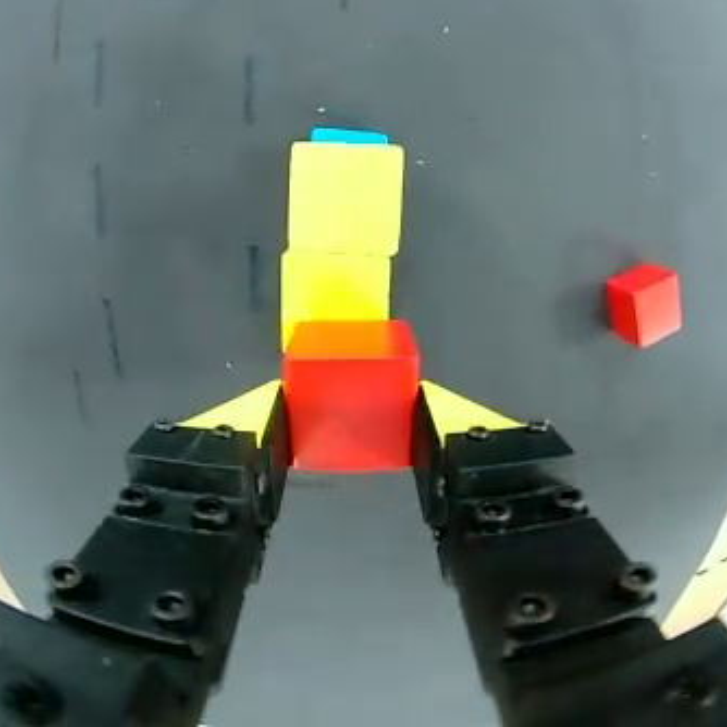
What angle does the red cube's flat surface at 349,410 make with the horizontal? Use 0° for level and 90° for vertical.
1°
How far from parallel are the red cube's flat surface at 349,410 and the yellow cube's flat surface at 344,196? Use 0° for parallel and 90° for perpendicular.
1°
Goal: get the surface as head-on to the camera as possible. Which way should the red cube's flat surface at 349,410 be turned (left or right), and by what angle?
0°
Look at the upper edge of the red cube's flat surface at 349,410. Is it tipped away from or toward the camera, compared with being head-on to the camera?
Toward the camera
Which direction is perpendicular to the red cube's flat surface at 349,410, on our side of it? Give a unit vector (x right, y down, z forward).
[0.03, 0.38, -0.92]
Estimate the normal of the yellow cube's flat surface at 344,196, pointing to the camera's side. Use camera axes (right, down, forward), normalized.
[0.01, 0.39, -0.92]
